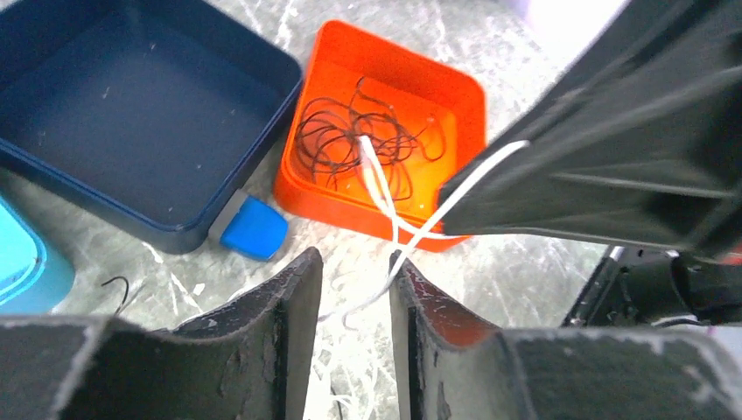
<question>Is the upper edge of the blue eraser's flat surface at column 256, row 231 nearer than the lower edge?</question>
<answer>no</answer>
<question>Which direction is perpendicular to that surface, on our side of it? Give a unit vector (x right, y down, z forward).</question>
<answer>(0.39, -0.32, -0.86)</answer>
